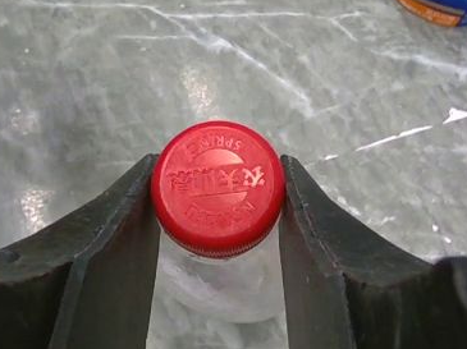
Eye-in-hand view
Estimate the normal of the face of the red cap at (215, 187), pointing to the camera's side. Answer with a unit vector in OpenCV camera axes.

x=-0.03, y=-0.41, z=-0.91

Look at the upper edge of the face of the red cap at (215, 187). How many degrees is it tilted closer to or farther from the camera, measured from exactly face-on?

Farther by 23 degrees.

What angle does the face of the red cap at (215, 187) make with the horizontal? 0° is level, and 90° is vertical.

8 degrees.

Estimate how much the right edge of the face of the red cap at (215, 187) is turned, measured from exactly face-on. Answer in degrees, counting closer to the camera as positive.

4

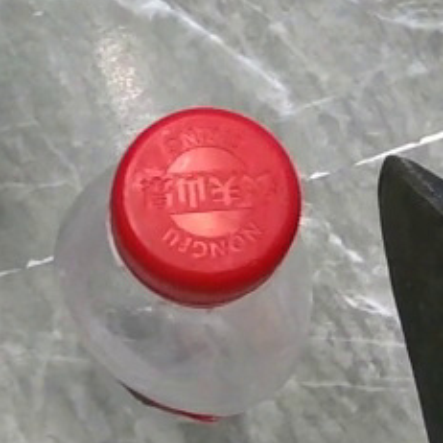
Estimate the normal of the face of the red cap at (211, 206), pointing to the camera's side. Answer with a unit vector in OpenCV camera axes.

x=0.08, y=-0.24, z=-0.97

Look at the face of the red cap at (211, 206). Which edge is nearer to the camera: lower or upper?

Lower.

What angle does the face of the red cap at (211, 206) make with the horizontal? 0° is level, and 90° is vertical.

1 degree.

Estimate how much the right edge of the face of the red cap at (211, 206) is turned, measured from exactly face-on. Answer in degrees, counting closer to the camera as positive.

-4

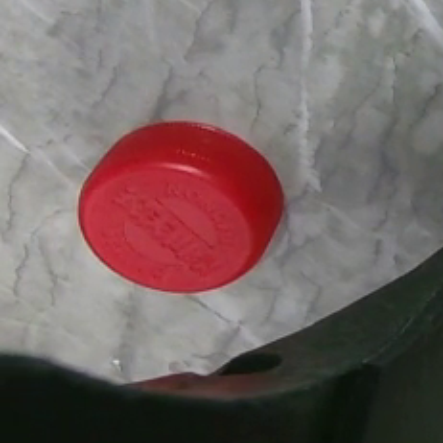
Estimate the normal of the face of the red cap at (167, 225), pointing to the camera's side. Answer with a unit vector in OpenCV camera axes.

x=-0.24, y=0.53, z=-0.81

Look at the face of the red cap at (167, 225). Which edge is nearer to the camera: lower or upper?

Upper.

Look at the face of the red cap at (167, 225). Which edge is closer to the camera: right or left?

Right.

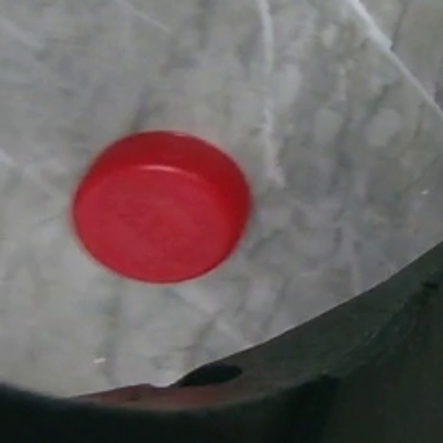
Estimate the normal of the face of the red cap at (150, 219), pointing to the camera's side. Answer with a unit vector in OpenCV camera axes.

x=-0.14, y=0.49, z=-0.86

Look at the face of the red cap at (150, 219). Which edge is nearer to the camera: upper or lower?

Upper.

